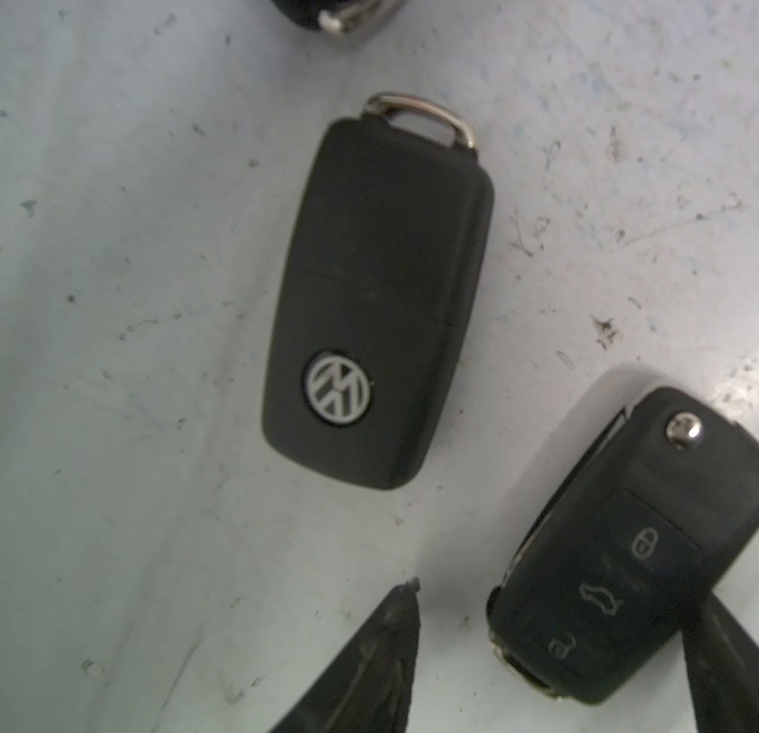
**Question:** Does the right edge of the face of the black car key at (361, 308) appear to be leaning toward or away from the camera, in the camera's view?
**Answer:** toward

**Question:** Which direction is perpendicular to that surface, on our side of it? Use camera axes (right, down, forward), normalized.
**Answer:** (-0.40, 0.13, -0.91)

